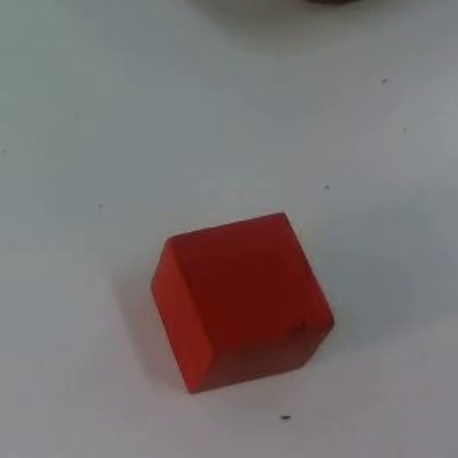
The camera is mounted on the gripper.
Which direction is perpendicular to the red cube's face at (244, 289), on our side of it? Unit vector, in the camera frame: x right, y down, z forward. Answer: [0.16, -0.45, -0.88]
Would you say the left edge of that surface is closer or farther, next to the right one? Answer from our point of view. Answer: Closer.
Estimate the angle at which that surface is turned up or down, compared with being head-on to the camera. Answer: Up by 24 degrees.
